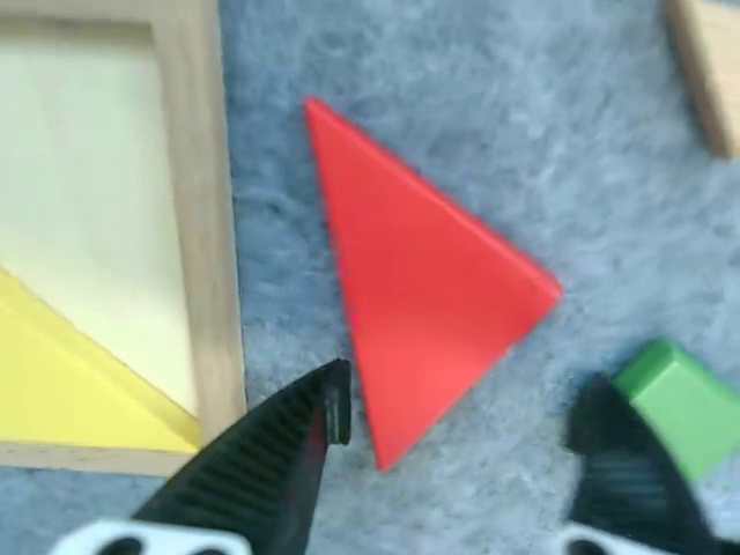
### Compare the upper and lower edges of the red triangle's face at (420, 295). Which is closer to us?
the upper edge

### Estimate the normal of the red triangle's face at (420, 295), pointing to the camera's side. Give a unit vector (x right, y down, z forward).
x=-0.10, y=0.39, z=-0.91

